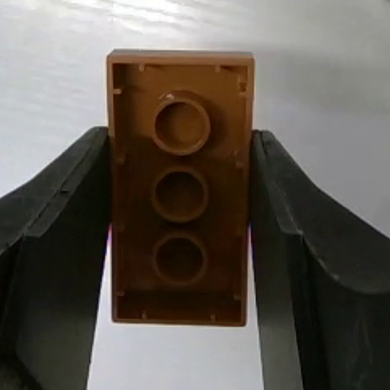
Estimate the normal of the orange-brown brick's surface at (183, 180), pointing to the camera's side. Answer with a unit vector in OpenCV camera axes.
(-0.06, 0.29, -0.96)
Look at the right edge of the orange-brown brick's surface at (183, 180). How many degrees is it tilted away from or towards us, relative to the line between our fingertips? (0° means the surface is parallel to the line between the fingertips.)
2° towards us.
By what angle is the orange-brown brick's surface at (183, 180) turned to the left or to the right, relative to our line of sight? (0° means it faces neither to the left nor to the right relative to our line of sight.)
5° to the left.
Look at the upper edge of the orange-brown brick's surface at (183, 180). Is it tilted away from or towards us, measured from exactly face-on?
Towards us.
